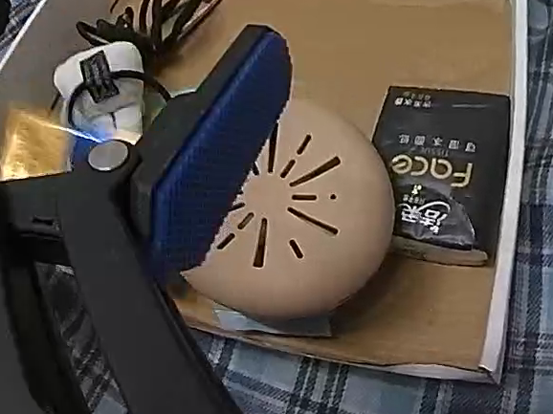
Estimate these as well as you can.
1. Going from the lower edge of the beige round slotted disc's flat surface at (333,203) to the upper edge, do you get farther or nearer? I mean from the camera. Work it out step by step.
Normal (right, down, forward): x=-0.23, y=-0.41, z=-0.88
Result: Farther.
